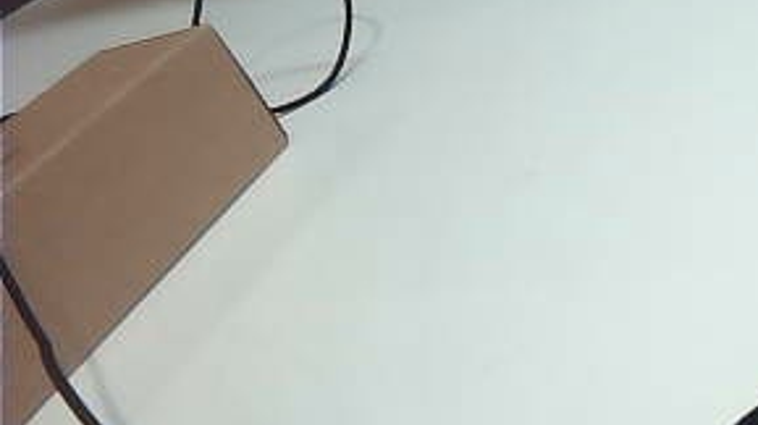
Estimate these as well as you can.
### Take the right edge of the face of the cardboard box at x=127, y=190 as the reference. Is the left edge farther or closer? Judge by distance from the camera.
closer

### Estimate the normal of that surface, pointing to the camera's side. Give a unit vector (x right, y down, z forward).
(0.79, -0.13, -0.60)

